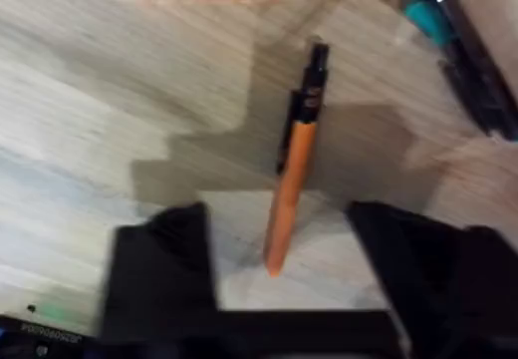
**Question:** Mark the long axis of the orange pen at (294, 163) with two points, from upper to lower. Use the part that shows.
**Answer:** (320, 43) and (269, 275)

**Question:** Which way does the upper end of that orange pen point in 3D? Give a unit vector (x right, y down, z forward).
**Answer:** [0.12, -0.79, -0.60]

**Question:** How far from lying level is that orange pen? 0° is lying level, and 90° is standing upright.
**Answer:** 1 degree

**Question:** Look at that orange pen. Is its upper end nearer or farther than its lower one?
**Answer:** nearer

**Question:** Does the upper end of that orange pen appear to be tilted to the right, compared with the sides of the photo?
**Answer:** yes

